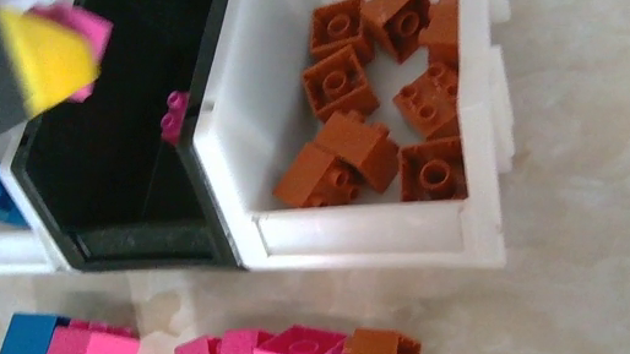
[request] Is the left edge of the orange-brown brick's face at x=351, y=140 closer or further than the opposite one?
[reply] Further
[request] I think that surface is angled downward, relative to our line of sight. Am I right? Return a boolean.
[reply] False
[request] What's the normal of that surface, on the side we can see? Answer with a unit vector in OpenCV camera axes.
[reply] x=-0.45, y=-0.43, z=-0.78
